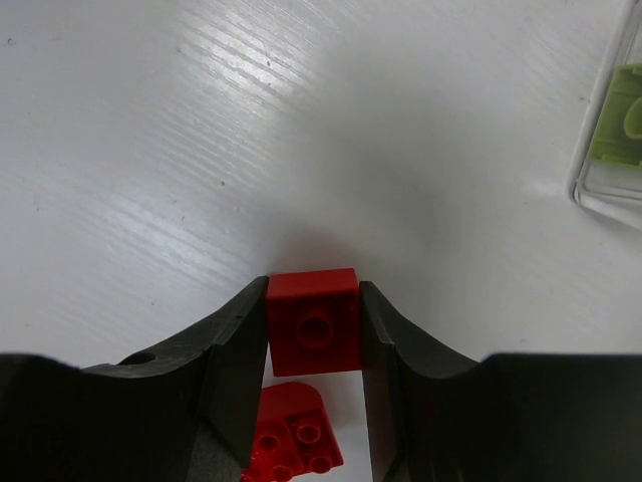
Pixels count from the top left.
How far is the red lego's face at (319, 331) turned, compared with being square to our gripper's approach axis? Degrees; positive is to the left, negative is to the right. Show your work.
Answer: Normal (right, down, forward): [0.03, 0.30, -0.95]
Fingers: [0.02, -0.77, 0.64]
Result: -4
